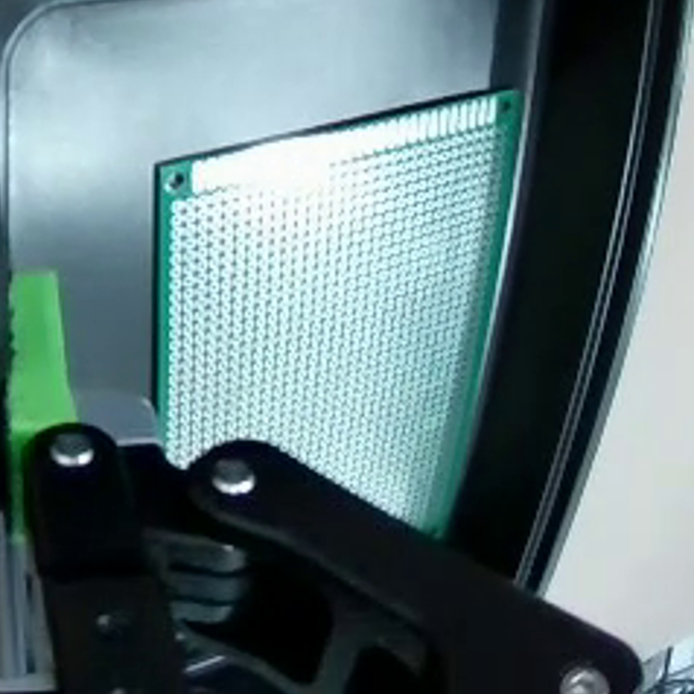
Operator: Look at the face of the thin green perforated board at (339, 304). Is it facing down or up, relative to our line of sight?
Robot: down
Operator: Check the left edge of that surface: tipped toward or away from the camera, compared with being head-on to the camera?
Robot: toward the camera
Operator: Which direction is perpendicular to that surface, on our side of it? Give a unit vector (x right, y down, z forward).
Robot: x=0.46, y=0.53, z=-0.71
